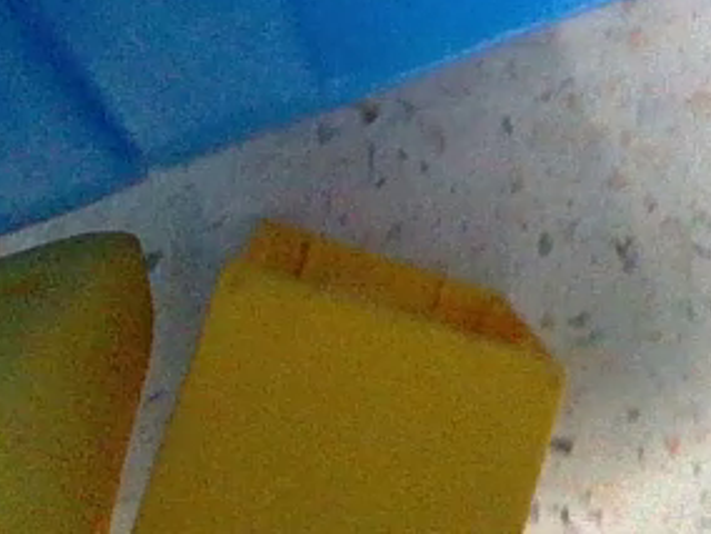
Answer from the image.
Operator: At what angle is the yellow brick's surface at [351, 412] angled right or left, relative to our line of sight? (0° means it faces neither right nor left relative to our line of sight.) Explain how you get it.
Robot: Normal (right, down, forward): x=0.09, y=0.14, z=-0.99
Result: 5° right.
